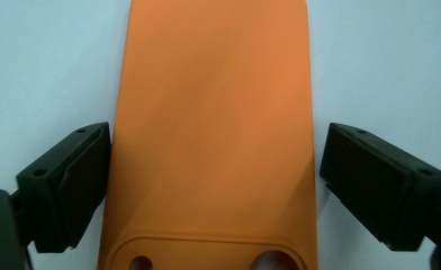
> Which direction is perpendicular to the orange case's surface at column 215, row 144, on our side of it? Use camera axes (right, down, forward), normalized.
(0.09, -0.20, -0.98)
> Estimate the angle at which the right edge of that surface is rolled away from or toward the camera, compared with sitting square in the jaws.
Away by 1°
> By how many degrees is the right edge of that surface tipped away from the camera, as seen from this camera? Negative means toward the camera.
4
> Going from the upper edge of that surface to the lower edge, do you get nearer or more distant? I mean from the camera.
Nearer
